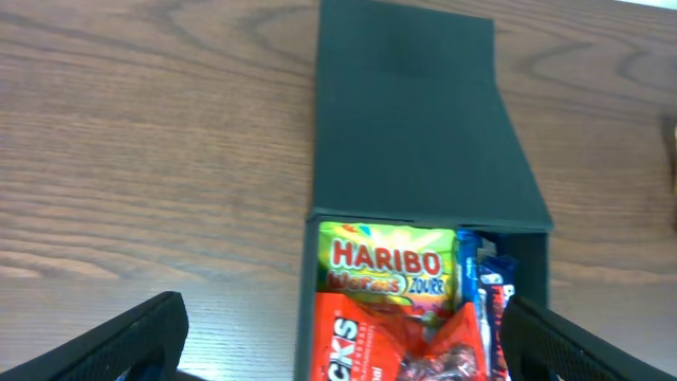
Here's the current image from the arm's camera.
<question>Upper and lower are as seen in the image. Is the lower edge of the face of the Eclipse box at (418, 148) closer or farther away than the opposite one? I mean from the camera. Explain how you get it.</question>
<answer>Normal (right, down, forward): (0.16, -0.55, -0.82)
Result: Closer.</answer>
